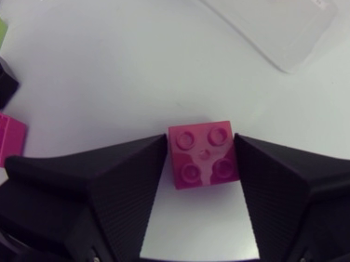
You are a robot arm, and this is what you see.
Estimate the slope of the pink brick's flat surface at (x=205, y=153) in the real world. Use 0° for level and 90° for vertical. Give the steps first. Normal (right, down, forward): (-0.03, -0.10, -0.99)
Up: (0.01, -0.19, -0.98)
Result: 6°
